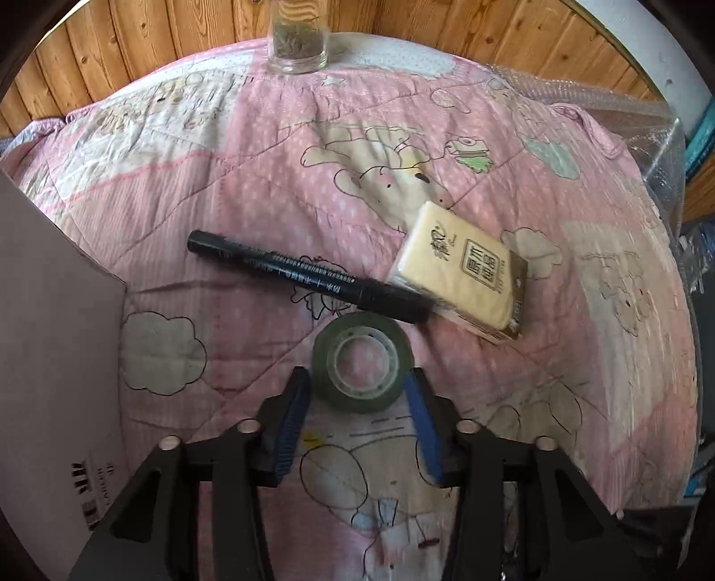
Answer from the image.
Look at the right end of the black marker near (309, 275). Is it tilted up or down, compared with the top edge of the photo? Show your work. Ends: right (431, 315); left (187, 237)
Result: down
